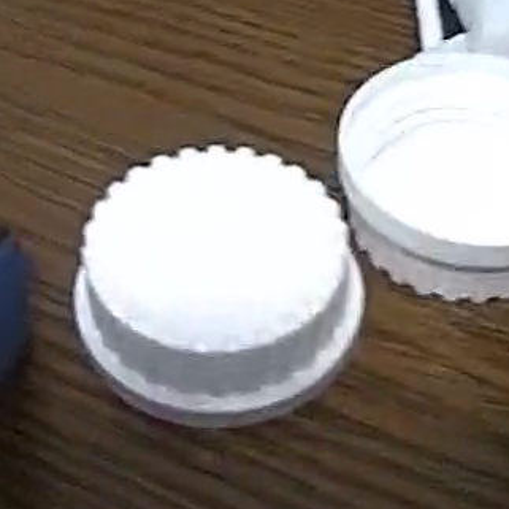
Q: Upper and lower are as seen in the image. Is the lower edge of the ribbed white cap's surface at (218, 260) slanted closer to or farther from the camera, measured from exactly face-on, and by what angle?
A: 38 degrees closer to the camera
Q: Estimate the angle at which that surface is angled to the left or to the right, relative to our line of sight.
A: 0 degrees
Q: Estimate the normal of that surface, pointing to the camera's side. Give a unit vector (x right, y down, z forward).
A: [0.02, -0.62, -0.79]
